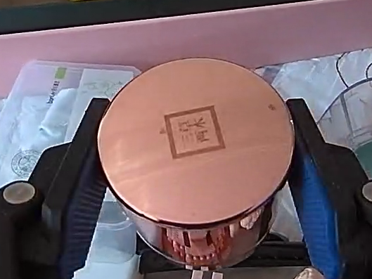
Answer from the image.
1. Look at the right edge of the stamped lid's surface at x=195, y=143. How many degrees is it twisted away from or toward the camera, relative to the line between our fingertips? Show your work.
Normal (right, down, forward): (-0.05, -0.48, -0.88)
Line between the fingertips: (1.00, 0.00, 0.00)
Result: Toward the camera by 3°
